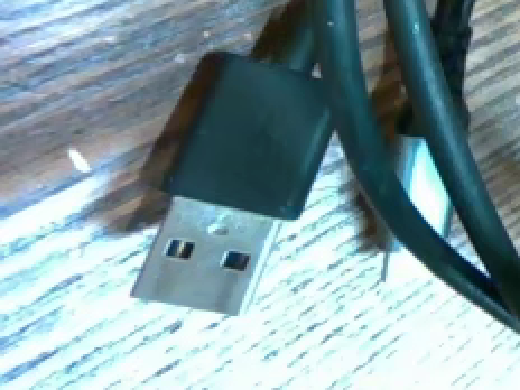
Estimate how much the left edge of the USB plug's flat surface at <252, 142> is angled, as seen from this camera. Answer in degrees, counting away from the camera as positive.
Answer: 0
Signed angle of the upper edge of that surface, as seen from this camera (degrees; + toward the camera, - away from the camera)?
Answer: 8
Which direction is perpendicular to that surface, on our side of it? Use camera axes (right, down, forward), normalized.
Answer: x=0.01, y=0.20, z=-0.98
